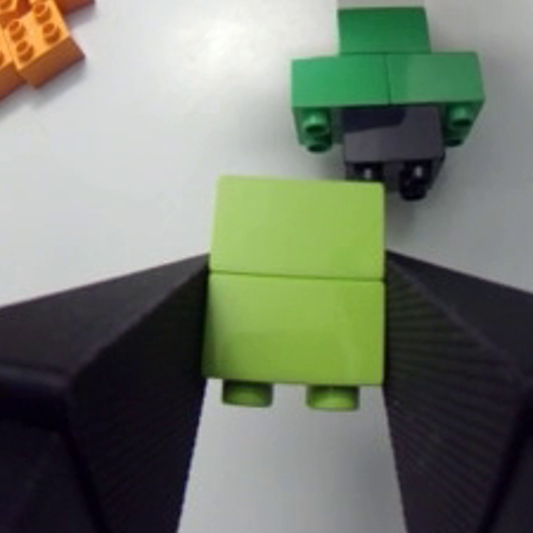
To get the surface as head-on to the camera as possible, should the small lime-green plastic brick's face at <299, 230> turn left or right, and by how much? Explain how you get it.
Normal (right, down, forward): [-0.08, -0.18, -0.98]
Result: turn it 1 degree right
